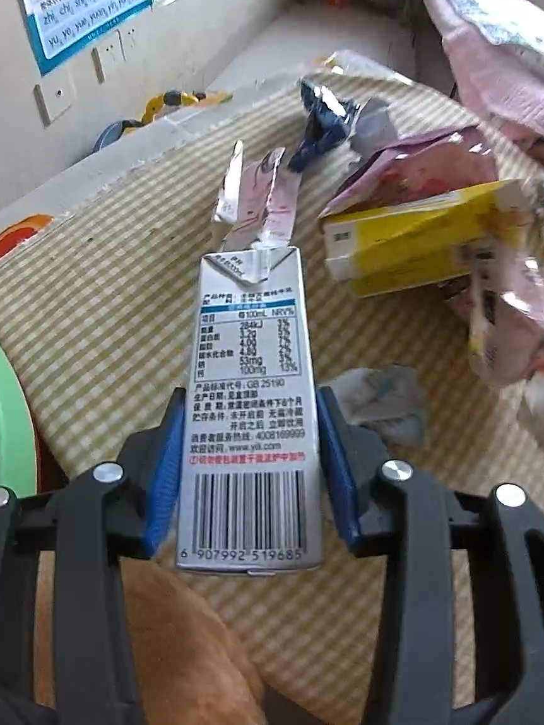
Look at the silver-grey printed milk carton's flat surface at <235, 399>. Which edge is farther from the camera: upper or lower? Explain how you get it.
Normal (right, down, forward): [-0.13, -0.49, -0.86]
Result: upper
